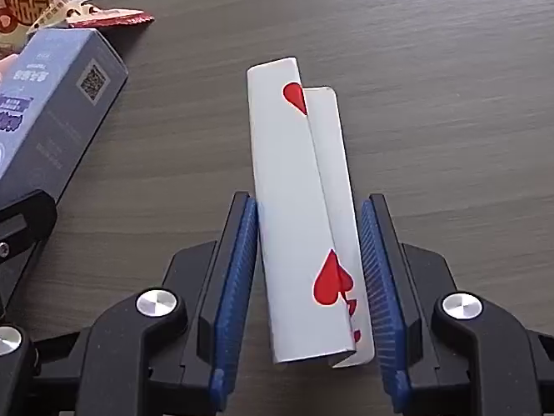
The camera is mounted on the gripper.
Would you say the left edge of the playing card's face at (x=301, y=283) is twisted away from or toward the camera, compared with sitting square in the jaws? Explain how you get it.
Normal (right, down, forward): (-0.21, -0.41, -0.89)
Line between the fingertips: (1.00, 0.01, -0.06)
Result: Away from the camera
